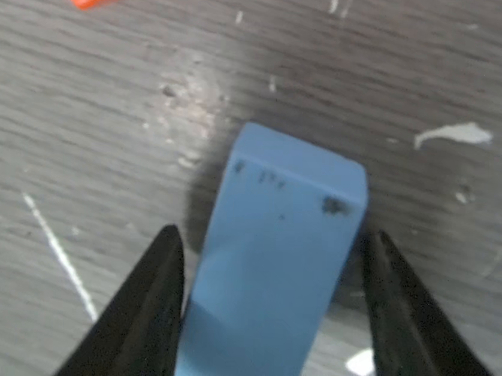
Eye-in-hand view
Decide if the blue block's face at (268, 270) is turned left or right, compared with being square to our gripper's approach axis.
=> left
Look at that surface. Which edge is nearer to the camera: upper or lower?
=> upper
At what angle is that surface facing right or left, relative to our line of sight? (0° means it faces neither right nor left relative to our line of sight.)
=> left by 11°
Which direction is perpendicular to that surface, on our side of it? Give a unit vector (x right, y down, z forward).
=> (-0.19, 0.49, -0.85)
